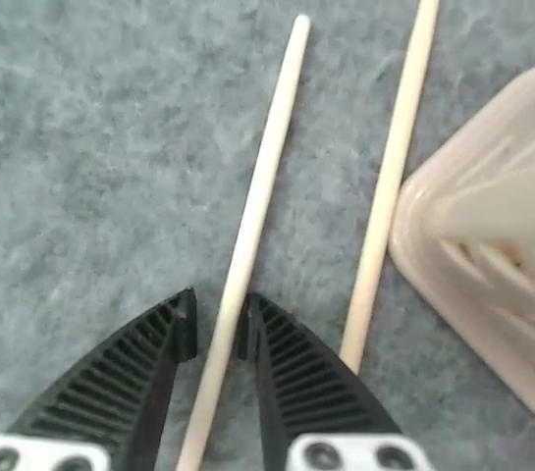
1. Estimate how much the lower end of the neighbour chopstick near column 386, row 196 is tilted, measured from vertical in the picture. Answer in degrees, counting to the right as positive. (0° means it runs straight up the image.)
-12
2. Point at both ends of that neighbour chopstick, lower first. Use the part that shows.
column 347, row 371 and column 429, row 0
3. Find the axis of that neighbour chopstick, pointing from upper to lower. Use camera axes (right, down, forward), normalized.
(-0.23, 0.97, -0.07)
